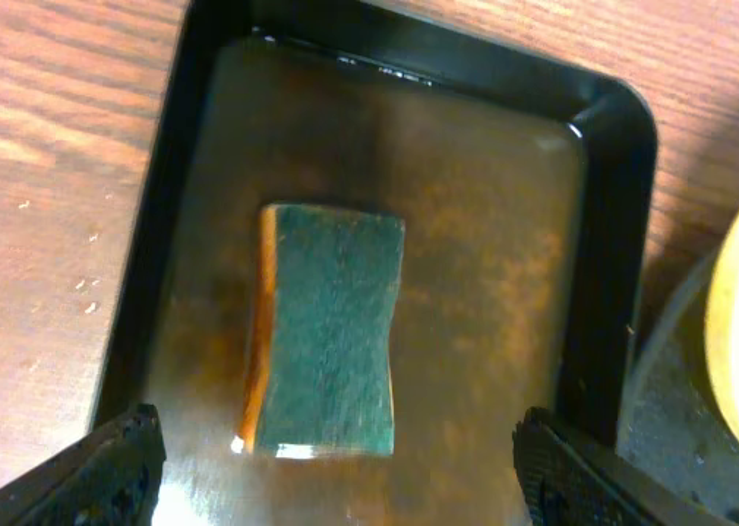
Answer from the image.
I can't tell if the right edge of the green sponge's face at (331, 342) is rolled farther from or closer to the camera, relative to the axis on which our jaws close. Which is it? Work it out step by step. Normal (right, down, forward): [0.21, -0.07, -0.97]
Line between the fingertips: [1.00, 0.01, 0.06]
Result: Farther from the camera.
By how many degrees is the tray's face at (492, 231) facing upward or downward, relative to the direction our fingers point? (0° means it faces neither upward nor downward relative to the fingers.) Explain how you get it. Normal (right, down, forward): [0.25, -0.06, -0.97]
Fingers: [-0.05, -0.44, 0.90]
Result: 29 degrees upward.
